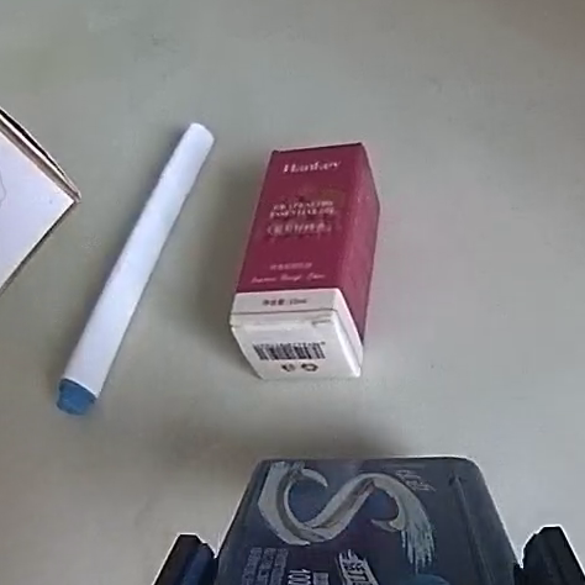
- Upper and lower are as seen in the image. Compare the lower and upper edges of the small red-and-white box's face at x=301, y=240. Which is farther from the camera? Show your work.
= Normal (right, down, forward): x=-0.25, y=-0.61, z=-0.75
Result: The upper edge
